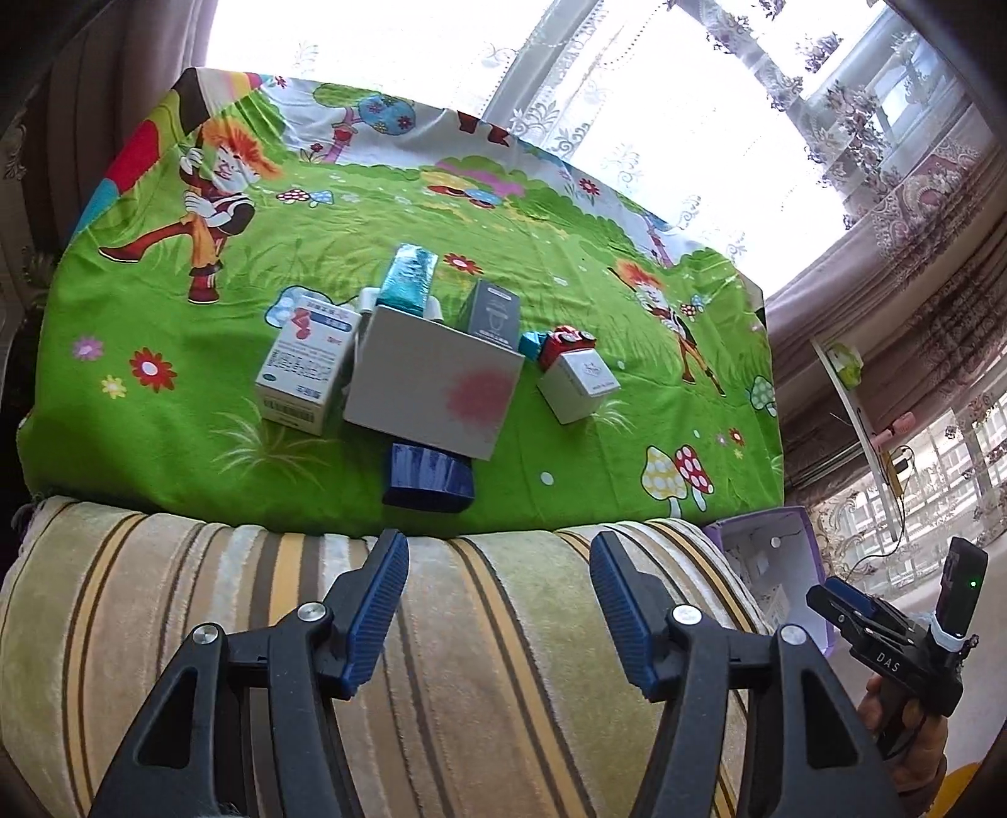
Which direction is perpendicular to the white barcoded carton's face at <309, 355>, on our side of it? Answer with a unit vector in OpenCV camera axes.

[0.46, -0.45, -0.77]

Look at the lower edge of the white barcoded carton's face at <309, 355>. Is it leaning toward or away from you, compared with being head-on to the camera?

toward

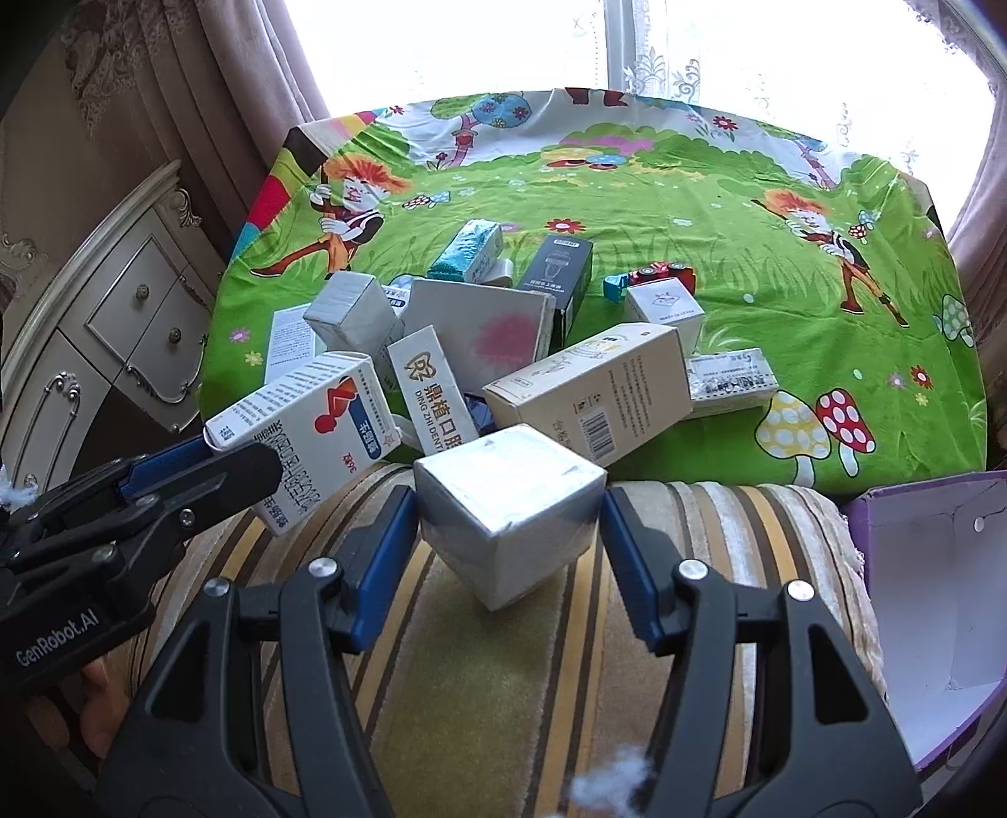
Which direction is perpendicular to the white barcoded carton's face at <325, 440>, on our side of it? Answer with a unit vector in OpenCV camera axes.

[0.78, 0.12, -0.61]

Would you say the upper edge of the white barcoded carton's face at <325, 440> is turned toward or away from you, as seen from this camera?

toward

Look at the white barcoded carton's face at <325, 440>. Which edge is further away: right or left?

right

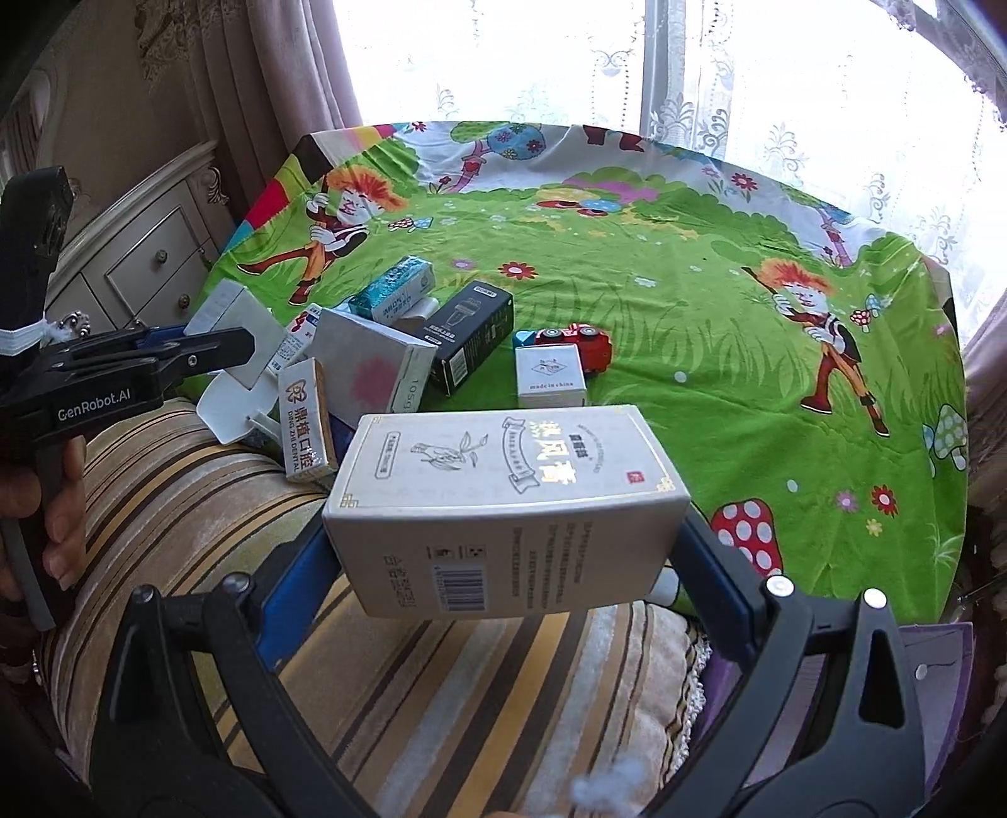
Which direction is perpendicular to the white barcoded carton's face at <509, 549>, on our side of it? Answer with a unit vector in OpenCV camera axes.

[0.06, 0.46, -0.89]

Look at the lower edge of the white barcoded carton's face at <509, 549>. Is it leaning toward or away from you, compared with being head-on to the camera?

away

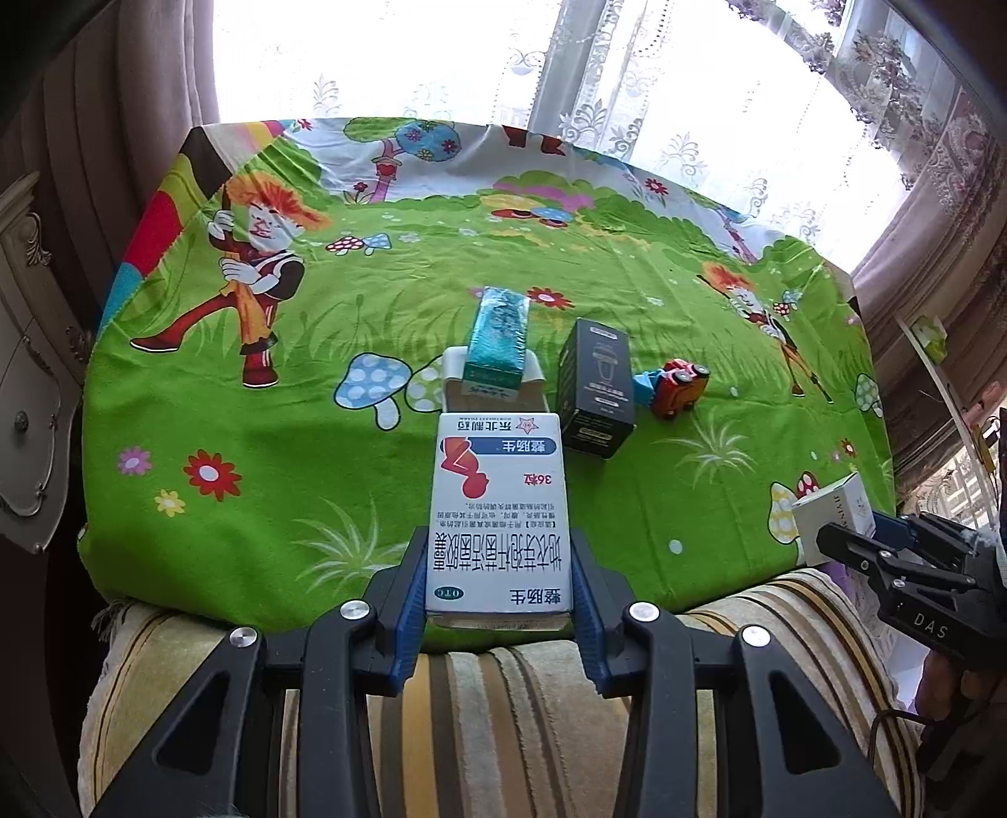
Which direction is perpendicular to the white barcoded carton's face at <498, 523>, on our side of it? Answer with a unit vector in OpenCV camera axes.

[0.07, -0.58, -0.81]

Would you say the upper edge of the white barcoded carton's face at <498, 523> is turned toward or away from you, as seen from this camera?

away

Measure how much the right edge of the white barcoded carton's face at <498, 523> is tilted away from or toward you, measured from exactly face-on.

3 deg away

